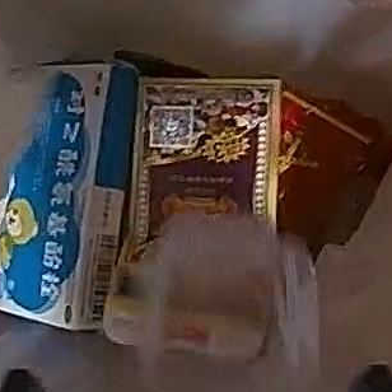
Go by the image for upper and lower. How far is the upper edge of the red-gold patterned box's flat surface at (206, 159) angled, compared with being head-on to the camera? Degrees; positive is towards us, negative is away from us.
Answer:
-5
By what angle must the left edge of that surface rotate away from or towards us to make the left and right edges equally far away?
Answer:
turn it towards us by 10°
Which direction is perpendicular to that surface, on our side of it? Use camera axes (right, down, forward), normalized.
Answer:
[-0.19, -0.04, -0.98]
